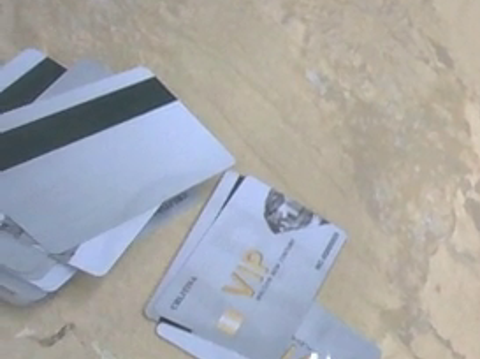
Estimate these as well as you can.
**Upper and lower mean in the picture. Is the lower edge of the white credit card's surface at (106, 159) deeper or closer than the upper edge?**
Closer.

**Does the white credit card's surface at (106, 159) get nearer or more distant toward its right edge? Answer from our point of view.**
More distant.

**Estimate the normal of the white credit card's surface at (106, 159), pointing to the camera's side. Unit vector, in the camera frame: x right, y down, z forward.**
[0.37, -0.41, -0.83]

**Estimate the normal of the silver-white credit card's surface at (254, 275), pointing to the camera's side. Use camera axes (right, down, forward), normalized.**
[0.35, -0.43, -0.83]

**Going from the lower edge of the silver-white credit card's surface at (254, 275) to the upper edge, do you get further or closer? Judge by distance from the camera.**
Further.

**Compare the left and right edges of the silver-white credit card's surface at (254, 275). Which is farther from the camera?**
The right edge.

